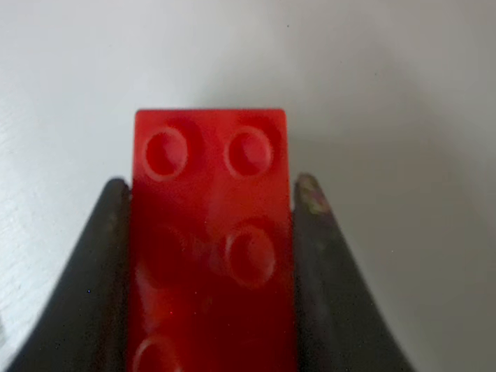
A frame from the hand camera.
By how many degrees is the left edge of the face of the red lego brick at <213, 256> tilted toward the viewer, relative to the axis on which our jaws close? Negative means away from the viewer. -5
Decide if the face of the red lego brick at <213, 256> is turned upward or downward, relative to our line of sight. Down
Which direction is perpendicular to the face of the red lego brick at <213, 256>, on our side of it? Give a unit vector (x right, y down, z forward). (0.00, 0.10, -0.99)
